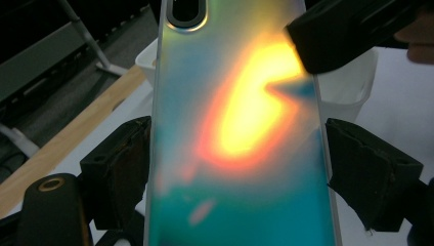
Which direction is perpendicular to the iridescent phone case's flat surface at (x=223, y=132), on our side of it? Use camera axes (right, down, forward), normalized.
x=0.03, y=-0.25, z=-0.97

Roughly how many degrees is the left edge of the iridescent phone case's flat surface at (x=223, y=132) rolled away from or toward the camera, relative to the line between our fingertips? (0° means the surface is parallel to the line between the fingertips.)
2 deg toward the camera

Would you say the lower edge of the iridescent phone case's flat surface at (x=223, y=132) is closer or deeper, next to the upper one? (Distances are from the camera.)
closer

